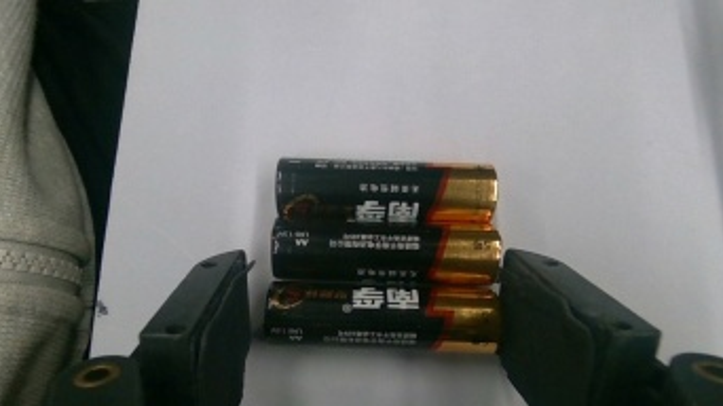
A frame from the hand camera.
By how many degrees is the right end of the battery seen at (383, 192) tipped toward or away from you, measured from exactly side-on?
4 degrees away from me
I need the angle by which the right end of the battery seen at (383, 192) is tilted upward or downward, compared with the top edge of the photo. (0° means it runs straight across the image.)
1 degree downward
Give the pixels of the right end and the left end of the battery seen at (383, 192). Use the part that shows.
(496, 195) and (275, 190)
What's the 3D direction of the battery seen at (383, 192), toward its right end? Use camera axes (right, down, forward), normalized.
(1.00, 0.02, 0.03)
